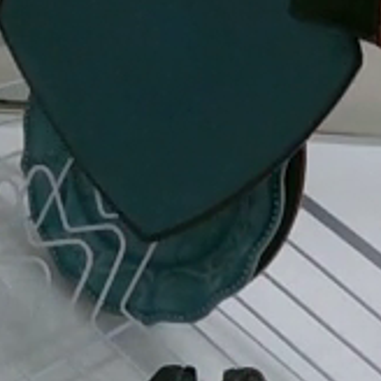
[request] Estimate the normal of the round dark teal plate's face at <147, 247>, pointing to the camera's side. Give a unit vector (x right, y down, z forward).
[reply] [-0.60, 0.05, -0.80]
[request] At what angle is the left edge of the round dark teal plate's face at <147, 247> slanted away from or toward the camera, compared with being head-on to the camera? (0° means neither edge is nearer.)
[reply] Away by 40 degrees.
